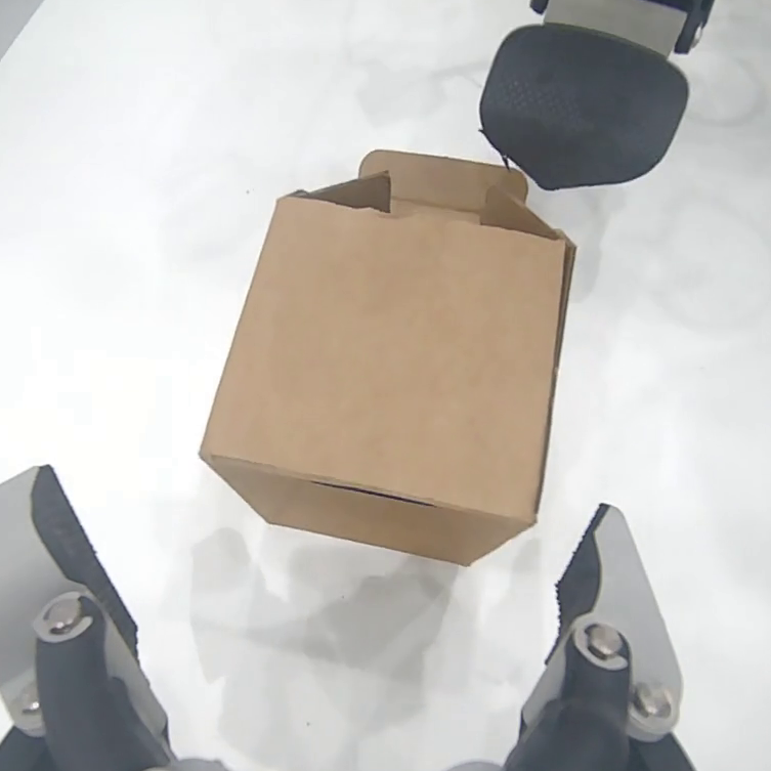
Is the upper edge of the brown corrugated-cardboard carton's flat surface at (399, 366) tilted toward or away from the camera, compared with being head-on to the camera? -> away
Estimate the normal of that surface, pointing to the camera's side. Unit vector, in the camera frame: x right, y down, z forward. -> [0.02, -0.44, -0.90]
